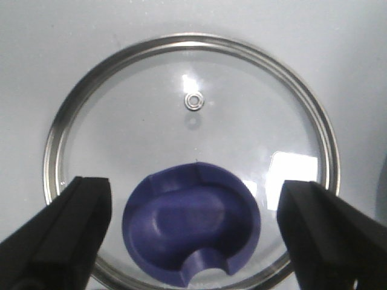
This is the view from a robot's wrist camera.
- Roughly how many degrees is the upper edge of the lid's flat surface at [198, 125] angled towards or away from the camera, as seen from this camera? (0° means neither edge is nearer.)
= 12° towards
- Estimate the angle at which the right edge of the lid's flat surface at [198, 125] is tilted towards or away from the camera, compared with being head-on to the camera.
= 1° away
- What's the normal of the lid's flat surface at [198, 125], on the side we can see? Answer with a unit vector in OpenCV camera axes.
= x=0.00, y=0.27, z=-0.96
